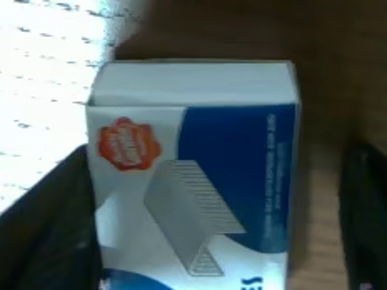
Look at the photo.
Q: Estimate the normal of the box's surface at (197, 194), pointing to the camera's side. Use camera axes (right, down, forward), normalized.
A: (-0.06, 0.56, -0.82)
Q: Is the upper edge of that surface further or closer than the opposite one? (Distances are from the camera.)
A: Closer
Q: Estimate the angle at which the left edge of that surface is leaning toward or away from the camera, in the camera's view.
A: 4° away
